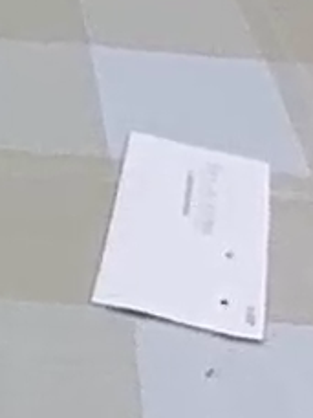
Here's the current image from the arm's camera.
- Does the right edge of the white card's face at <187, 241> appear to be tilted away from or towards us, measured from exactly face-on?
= Away
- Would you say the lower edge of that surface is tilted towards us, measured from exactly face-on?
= Yep
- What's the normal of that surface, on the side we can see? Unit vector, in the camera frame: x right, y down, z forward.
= (0.20, -0.82, -0.54)
